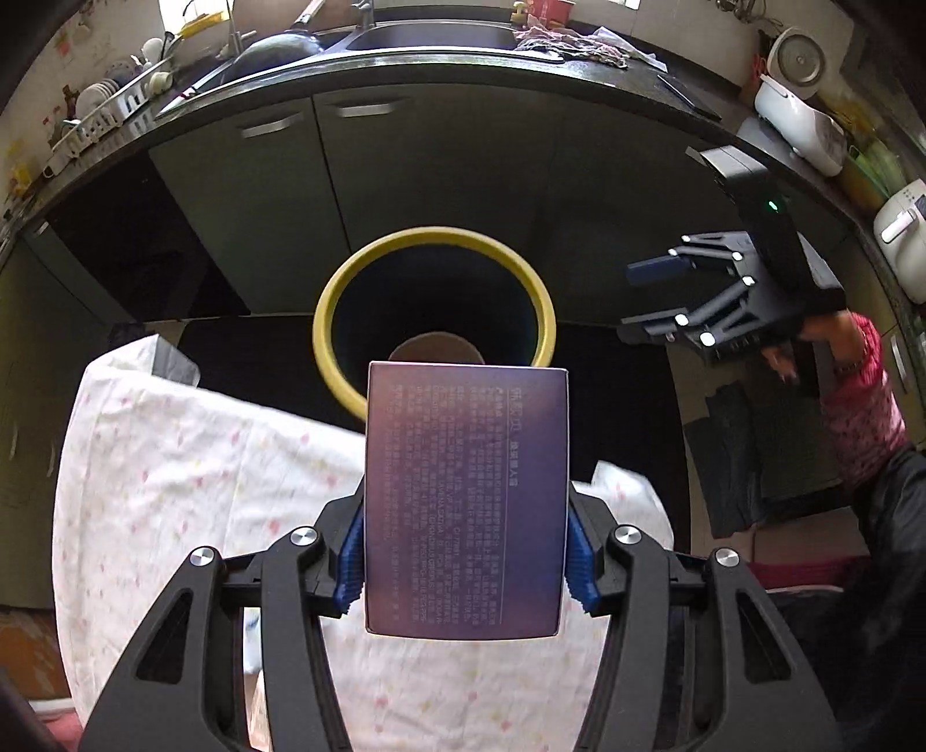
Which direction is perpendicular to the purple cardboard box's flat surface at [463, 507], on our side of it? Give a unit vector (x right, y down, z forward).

(0.02, -0.22, -0.98)

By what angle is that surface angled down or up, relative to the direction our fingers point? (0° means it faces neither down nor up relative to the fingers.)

up by 27°

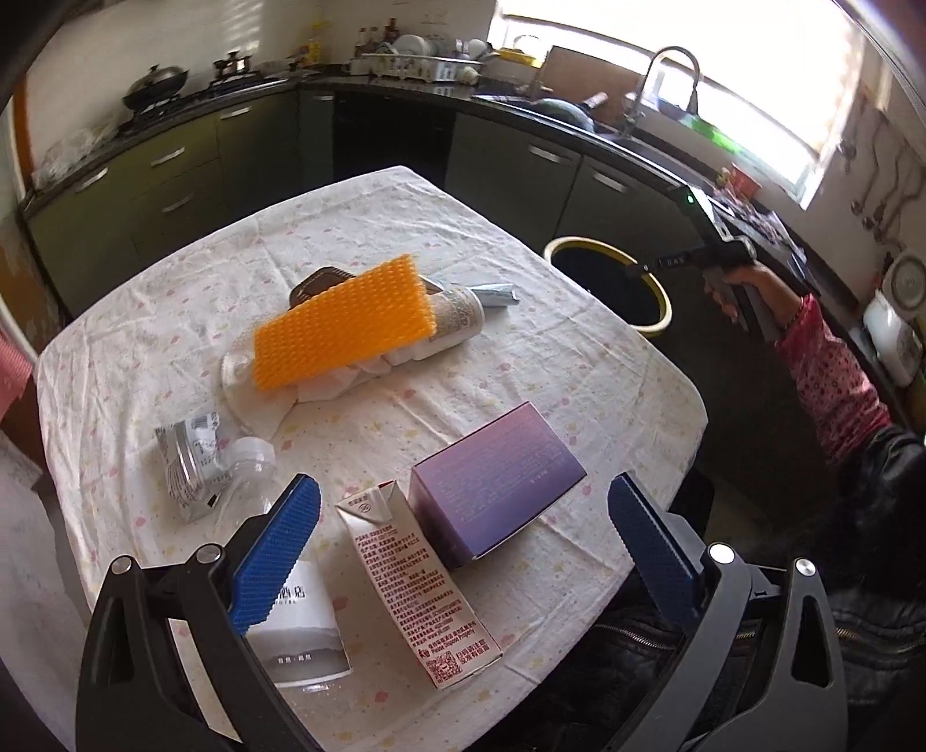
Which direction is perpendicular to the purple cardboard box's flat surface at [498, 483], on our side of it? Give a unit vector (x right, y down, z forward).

(0.15, -0.59, -0.79)

